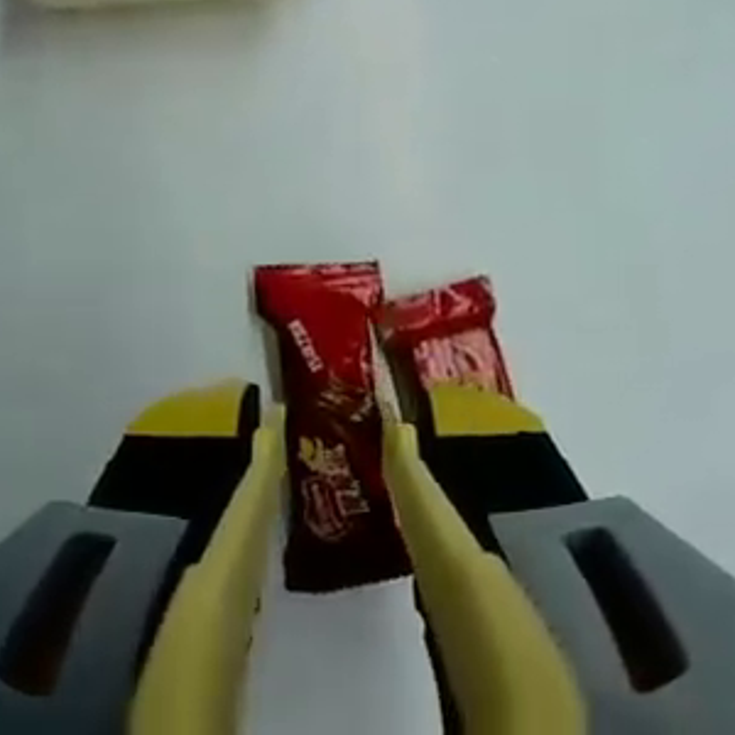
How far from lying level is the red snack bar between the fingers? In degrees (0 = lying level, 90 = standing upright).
0°.
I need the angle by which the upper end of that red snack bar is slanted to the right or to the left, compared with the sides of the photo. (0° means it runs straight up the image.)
To the left by 6°.
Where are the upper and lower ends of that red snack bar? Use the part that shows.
(317,261) and (351,589)
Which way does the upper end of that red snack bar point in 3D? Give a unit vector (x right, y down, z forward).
[-0.12, -0.99, 0.10]
